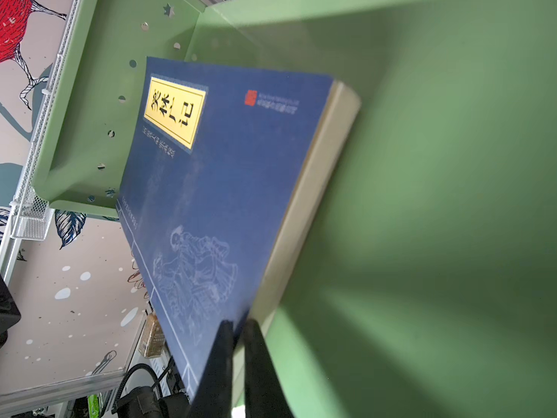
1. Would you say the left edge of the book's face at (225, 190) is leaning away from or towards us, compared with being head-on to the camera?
Away
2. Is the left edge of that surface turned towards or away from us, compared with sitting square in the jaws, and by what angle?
Away by 51°
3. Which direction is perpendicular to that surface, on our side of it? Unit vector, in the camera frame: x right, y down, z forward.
x=-0.67, y=-0.10, z=-0.74
